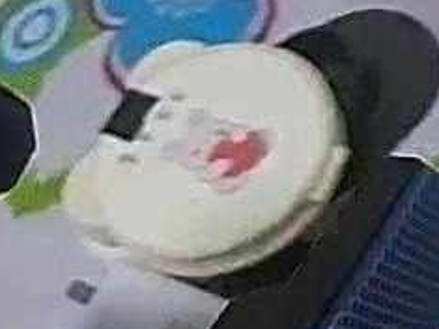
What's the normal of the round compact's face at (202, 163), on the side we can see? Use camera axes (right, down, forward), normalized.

x=-0.38, y=-0.59, z=-0.71

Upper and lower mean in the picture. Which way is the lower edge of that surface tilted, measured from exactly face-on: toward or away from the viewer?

toward

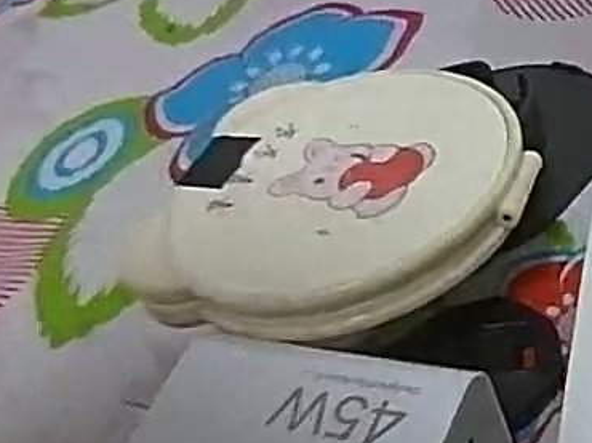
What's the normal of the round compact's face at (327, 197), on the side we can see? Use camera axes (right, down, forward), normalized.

x=-0.33, y=-0.75, z=-0.57

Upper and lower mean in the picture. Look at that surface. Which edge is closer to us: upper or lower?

lower

